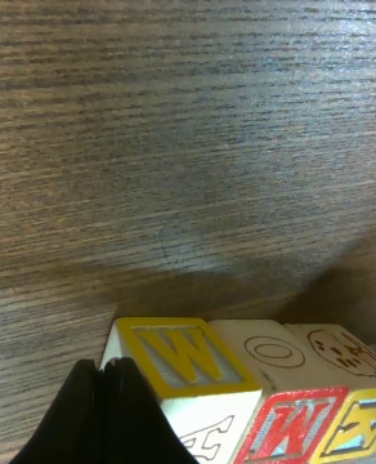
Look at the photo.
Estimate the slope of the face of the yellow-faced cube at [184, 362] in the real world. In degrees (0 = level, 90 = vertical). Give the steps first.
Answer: Normal (right, down, forward): [0.27, -0.90, -0.34]
Up: [0.46, 0.42, -0.78]
Result: 90 degrees
